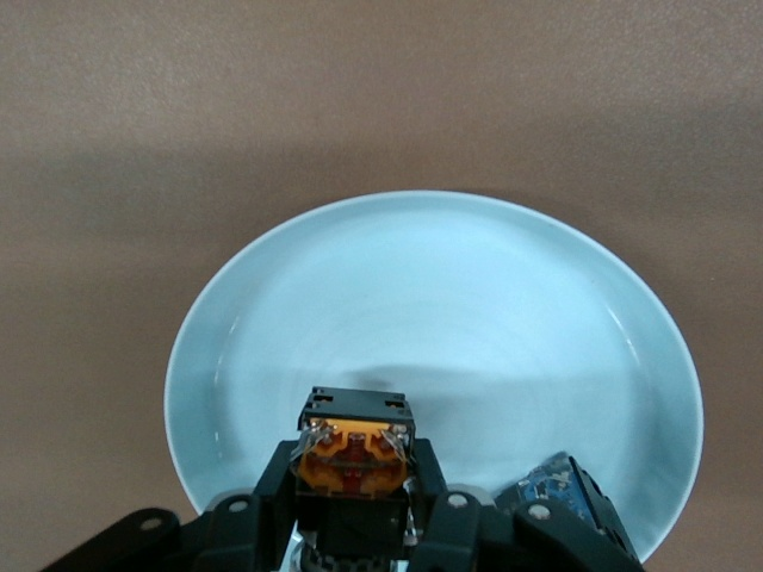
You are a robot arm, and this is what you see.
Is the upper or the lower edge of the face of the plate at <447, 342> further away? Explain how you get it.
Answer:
Normal (right, down, forward): x=-0.11, y=0.35, z=-0.93
Result: the lower edge
